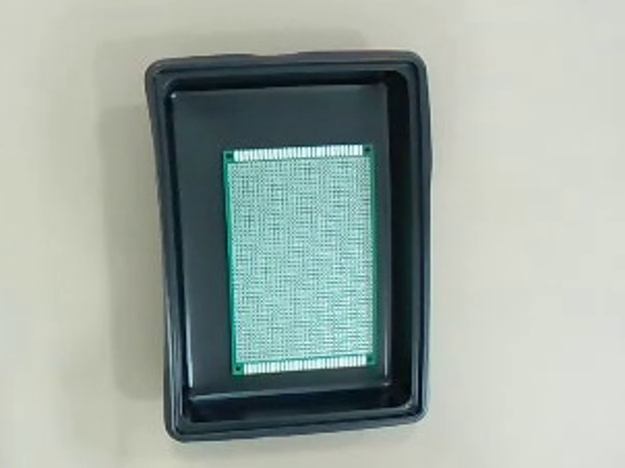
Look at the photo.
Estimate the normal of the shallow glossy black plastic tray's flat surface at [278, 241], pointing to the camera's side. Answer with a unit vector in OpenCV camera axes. (0.22, 0.13, -0.97)
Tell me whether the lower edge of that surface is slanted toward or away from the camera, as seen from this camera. away from the camera
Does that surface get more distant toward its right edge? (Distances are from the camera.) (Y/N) Y
